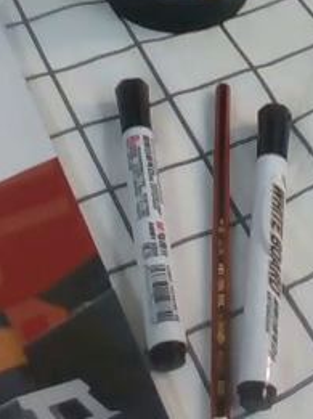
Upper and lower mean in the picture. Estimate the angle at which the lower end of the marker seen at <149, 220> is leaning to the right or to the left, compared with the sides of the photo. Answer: Right by 7 deg
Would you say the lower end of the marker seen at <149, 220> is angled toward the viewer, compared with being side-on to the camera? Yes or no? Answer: Yes
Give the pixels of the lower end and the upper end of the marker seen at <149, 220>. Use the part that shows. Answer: <168, 370> and <131, 78>
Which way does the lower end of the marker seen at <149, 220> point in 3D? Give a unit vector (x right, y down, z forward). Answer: [0.12, 0.82, -0.56]
